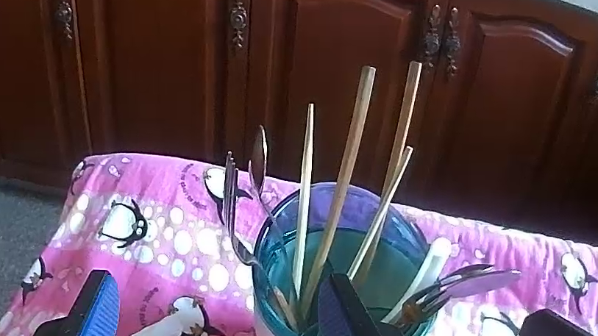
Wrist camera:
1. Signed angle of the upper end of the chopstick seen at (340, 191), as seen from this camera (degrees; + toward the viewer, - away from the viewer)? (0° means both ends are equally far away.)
4
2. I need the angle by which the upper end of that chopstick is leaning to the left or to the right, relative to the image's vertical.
right by 15 deg
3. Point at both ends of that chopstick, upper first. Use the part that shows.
(371, 66) and (303, 314)
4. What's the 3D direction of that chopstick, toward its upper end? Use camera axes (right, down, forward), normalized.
[0.26, -0.97, -0.04]
